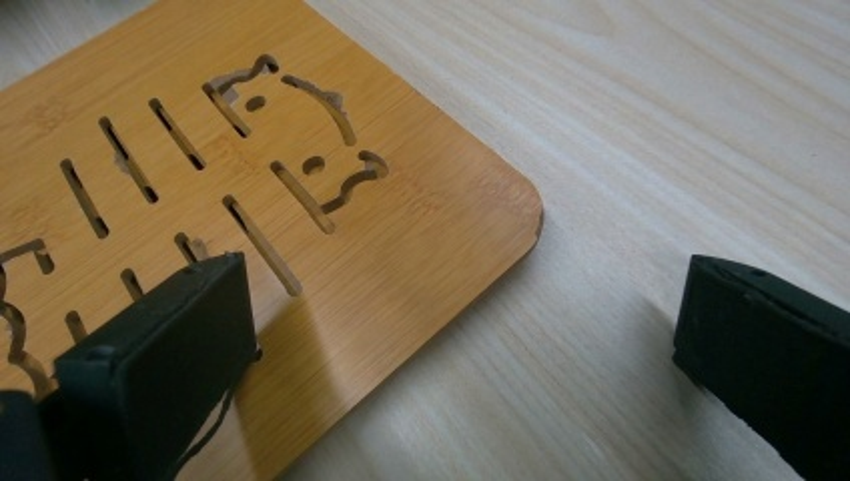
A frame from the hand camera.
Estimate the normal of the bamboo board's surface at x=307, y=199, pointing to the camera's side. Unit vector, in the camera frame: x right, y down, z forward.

x=-0.10, y=-0.39, z=-0.92

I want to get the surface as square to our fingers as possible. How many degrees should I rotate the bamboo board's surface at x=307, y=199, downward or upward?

turn it downward by 40 degrees

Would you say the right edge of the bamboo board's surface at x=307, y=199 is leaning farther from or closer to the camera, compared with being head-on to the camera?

closer to the camera

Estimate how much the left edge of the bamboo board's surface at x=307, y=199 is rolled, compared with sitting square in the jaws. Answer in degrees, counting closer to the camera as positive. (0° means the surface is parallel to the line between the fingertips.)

-6

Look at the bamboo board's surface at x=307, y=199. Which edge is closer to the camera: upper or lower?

the lower edge

